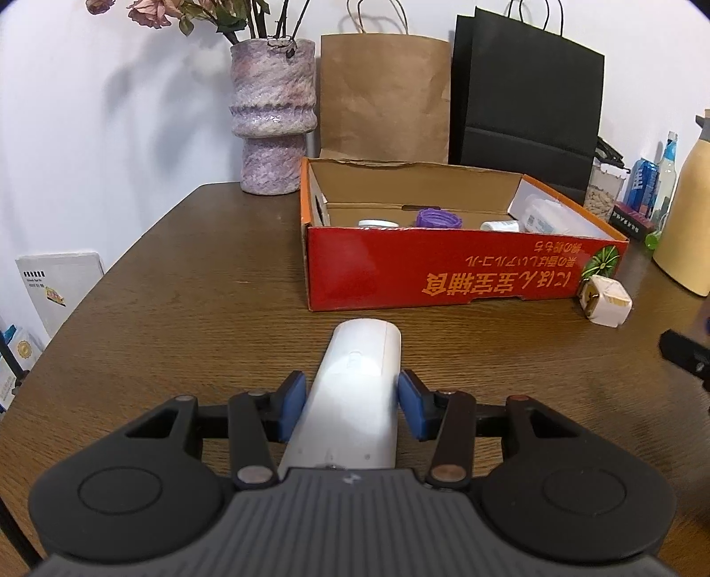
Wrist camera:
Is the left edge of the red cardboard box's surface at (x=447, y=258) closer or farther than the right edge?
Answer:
Closer.
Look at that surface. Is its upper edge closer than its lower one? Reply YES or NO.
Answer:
YES
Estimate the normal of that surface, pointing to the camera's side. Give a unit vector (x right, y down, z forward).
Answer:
x=0.14, y=0.61, z=-0.78
